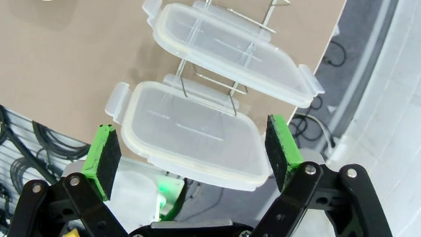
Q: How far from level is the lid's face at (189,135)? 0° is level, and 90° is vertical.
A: 77 deg
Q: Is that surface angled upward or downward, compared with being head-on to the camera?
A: upward
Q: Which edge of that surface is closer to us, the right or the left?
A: the left edge
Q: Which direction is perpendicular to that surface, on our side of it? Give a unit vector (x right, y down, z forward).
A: [0.42, -0.74, -0.53]
